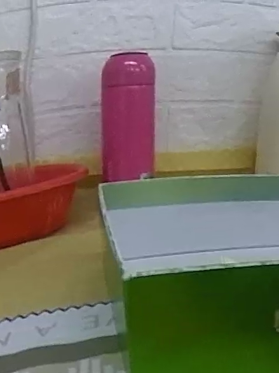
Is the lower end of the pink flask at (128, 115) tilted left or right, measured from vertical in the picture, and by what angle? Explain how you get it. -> Ends: lower (131, 179); upper (127, 52)
Result: Right by 1°
